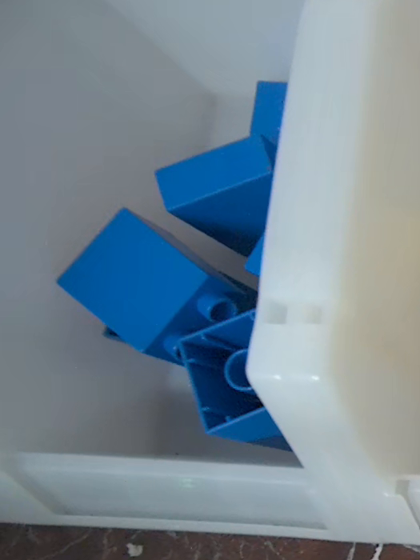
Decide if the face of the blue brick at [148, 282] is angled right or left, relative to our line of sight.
Left.

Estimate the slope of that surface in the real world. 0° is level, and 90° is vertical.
1°.

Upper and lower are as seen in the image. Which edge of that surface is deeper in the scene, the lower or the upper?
Upper.

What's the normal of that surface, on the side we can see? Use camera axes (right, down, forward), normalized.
(-0.64, -0.35, -0.68)

